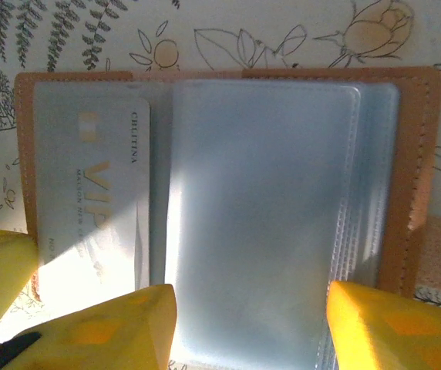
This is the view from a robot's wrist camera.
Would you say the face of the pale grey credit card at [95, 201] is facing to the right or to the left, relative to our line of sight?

left

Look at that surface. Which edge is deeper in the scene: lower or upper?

lower

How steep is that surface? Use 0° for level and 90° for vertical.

2 degrees

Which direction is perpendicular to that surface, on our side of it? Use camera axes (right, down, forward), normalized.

(-0.41, 0.12, -0.90)

